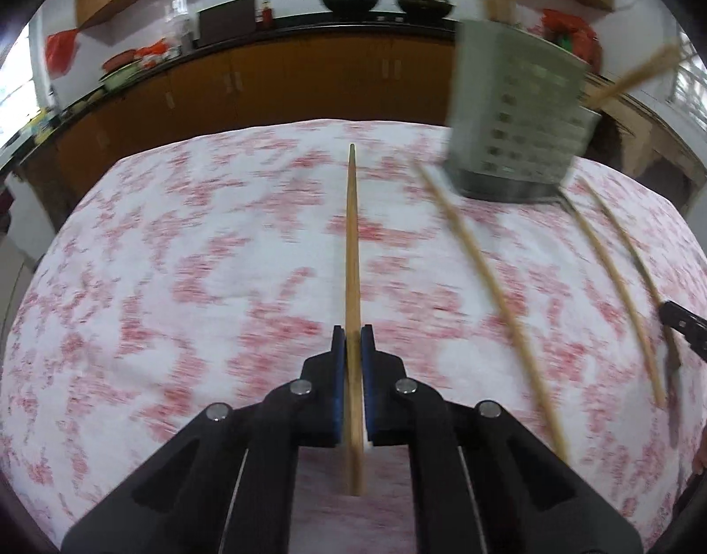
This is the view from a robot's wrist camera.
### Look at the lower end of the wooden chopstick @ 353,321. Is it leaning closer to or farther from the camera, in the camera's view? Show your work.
Ends: lower 354,495; upper 351,143
Axis, upper to lower (right, down, forward): x=0.01, y=0.79, z=-0.61
Result: closer

